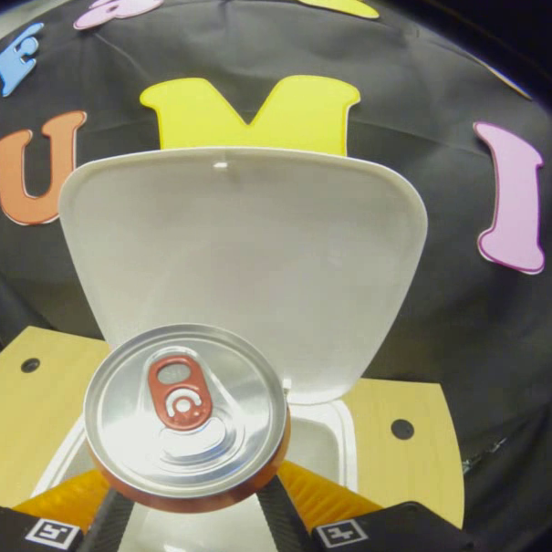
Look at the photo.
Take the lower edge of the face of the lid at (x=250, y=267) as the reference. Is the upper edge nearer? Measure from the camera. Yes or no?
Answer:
Yes.
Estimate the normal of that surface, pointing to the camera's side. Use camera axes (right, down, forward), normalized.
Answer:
[-0.01, 0.51, -0.86]
